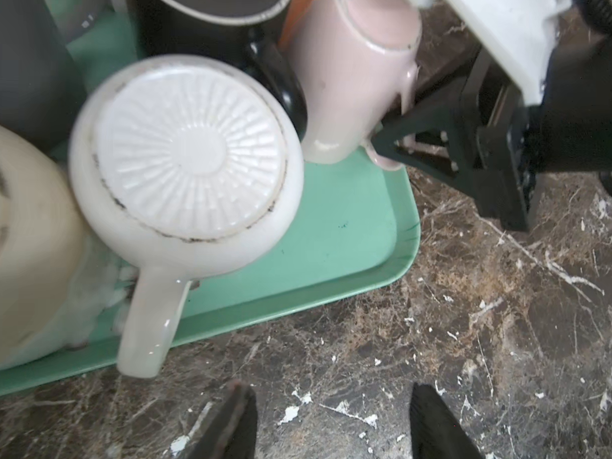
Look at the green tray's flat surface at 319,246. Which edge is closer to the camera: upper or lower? the lower edge
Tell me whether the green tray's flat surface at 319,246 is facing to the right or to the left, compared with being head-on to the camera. to the right
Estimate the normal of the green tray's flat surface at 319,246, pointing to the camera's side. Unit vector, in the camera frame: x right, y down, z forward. (0.29, -0.23, -0.93)
